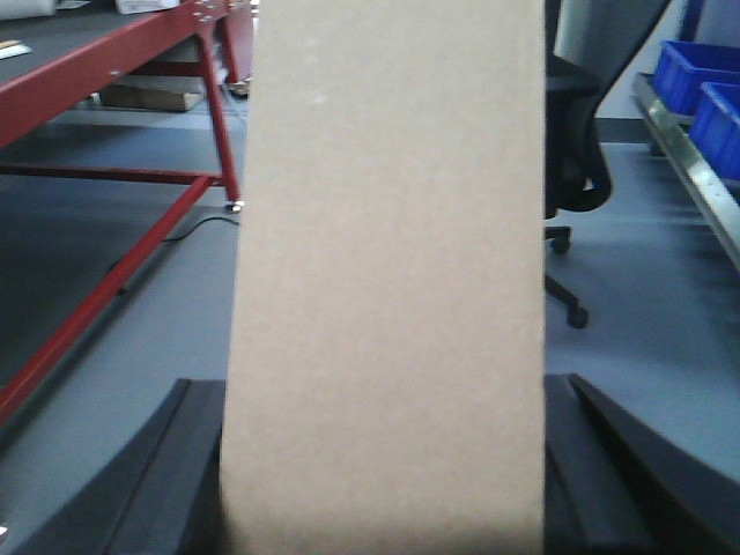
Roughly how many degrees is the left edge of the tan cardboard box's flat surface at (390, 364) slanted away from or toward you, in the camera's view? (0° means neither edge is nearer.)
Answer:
0°
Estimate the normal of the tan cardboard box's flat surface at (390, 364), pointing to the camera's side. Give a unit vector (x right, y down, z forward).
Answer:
x=-0.03, y=-0.07, z=-1.00
